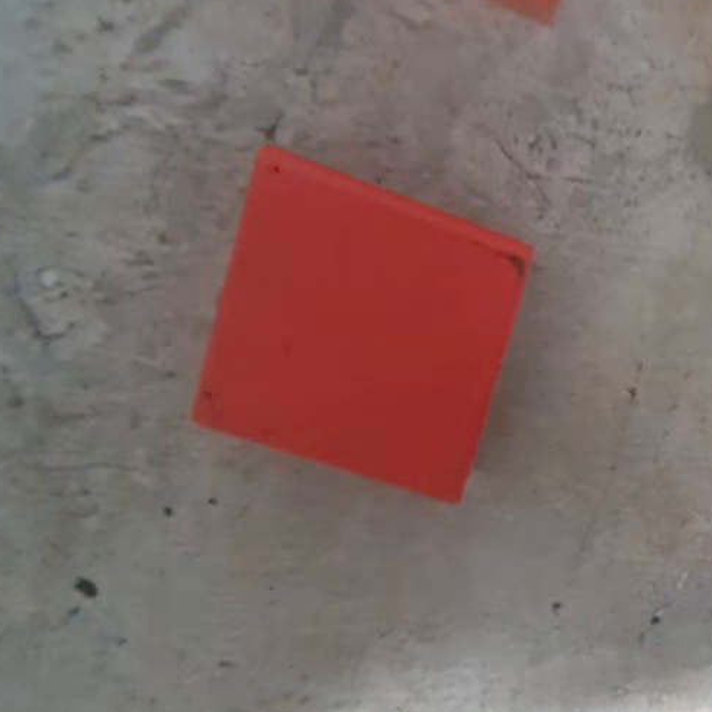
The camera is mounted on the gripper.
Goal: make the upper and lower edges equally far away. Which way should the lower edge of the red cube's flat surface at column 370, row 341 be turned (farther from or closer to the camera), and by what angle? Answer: turn it closer to the camera by 5 degrees
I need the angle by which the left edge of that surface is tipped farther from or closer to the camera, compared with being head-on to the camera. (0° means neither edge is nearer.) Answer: farther by 8 degrees
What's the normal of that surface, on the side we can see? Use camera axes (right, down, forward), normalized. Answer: [-0.15, 0.10, -0.98]
